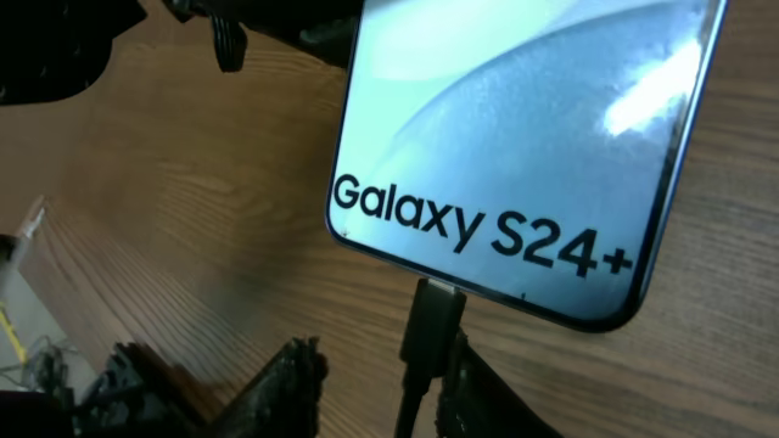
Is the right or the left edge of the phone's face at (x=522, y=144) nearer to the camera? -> Right
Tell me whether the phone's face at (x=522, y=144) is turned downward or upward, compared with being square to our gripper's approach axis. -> Up
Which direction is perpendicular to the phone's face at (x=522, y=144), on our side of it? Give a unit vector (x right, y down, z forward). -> [-0.55, -0.01, -0.83]
